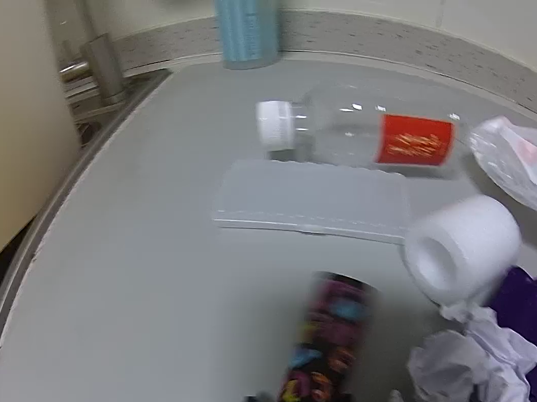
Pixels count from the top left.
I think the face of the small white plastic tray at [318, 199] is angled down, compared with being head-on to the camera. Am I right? No.
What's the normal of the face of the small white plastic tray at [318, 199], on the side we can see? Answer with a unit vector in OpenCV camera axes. x=-0.12, y=-0.64, z=-0.76
